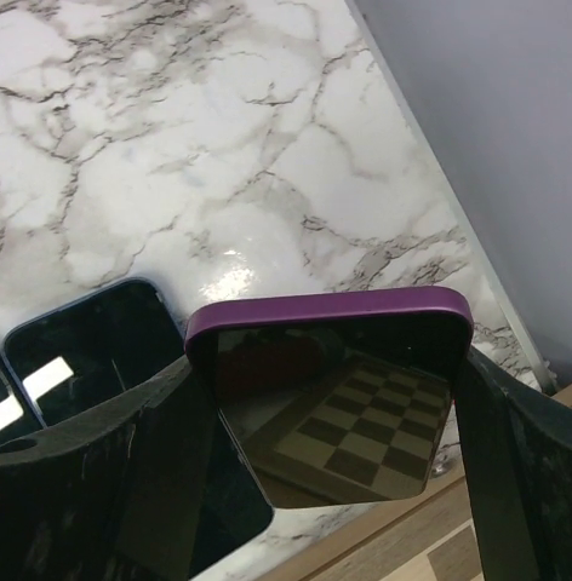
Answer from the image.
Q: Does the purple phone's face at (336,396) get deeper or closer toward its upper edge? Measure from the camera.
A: Closer
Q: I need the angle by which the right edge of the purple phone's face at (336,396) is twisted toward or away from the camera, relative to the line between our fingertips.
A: 3 degrees away
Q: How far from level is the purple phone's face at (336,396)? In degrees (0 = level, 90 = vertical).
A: 49 degrees
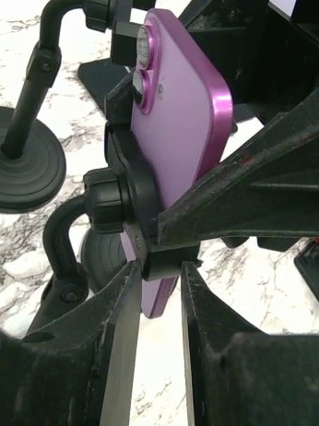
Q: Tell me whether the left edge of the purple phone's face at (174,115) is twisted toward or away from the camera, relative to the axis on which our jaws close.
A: Away
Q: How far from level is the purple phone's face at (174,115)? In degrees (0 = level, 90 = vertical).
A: 74 degrees
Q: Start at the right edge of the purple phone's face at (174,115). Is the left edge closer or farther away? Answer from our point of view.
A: Farther away
